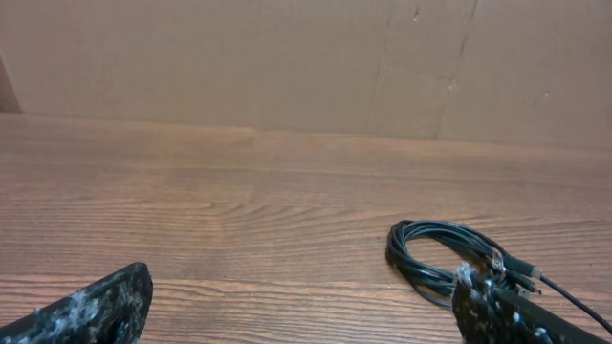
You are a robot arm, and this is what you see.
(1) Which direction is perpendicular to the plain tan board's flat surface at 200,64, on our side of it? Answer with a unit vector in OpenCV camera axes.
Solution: [0.05, 0.48, -0.88]
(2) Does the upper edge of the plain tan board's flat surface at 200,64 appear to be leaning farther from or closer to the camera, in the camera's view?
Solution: closer
